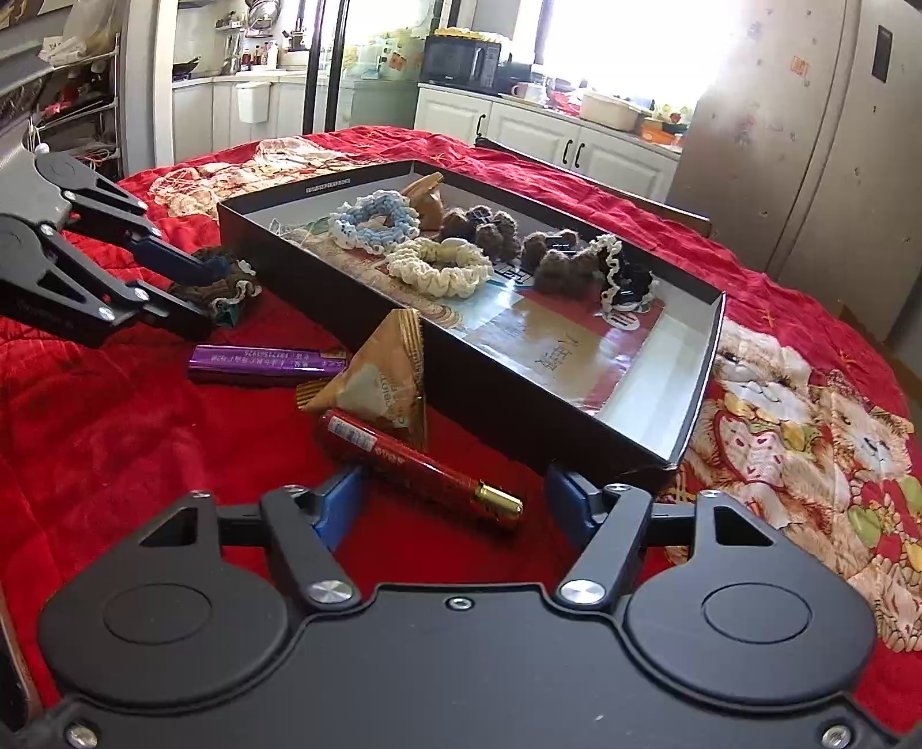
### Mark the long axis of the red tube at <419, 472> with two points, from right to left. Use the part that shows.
<520, 518> and <320, 420>

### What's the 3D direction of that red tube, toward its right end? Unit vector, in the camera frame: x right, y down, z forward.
x=0.90, y=0.39, z=-0.19

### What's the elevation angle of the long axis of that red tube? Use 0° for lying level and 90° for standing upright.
0 degrees

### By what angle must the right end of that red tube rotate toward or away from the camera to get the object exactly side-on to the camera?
turn it away from the camera by 11 degrees

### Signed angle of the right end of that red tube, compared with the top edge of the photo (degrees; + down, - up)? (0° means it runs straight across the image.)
26

